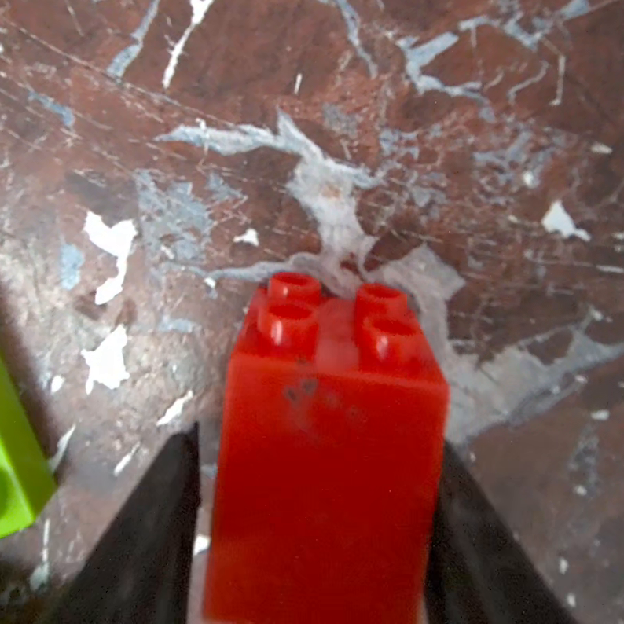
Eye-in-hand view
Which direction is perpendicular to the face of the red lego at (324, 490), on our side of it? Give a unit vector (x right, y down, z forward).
(-0.01, 0.28, -0.96)
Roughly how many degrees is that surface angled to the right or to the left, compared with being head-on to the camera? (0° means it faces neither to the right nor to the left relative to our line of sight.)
0 deg
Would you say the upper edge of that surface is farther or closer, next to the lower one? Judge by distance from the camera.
closer
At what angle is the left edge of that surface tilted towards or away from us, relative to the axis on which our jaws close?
3 deg away
